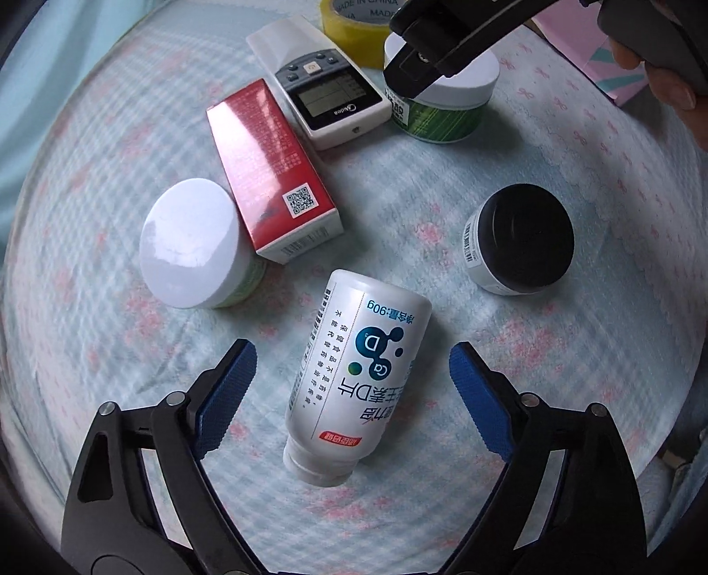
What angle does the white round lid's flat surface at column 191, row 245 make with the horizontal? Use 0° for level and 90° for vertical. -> 1 degree
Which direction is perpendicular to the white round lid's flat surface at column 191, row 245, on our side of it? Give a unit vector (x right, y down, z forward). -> x=-0.02, y=-0.03, z=-1.00
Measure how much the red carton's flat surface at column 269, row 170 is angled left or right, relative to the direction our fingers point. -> 0 degrees
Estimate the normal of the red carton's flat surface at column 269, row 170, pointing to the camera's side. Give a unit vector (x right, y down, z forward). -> x=0.02, y=-0.05, z=-1.00
